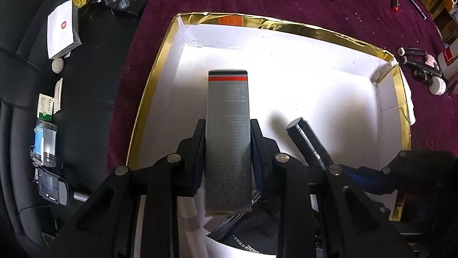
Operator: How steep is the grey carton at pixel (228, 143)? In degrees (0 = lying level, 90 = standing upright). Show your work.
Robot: Ends: upper (228, 69); lower (227, 215)
Axis, lower to upper (right, down, forward): [0.01, -0.99, 0.17]
Up: [0.05, -0.11, -0.99]
Result: 4 degrees
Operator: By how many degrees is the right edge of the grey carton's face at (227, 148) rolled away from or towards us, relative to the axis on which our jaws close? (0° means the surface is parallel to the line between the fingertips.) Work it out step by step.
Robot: Normal (right, down, forward): [0.01, -0.17, -0.99]
Line between the fingertips: [1.00, 0.00, 0.02]
Result: 1 degree towards
